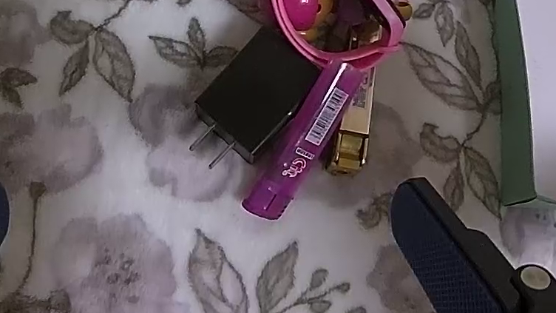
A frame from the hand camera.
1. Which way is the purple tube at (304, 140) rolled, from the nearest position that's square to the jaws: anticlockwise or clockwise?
Clockwise.
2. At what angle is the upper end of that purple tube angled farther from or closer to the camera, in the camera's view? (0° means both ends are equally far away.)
Closer to the camera by 7°.
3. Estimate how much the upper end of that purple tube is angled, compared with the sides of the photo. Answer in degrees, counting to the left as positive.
-31
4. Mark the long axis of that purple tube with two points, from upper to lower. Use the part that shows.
(349, 62) and (256, 216)
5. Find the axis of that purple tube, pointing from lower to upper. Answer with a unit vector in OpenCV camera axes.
x=0.51, y=-0.84, z=-0.17
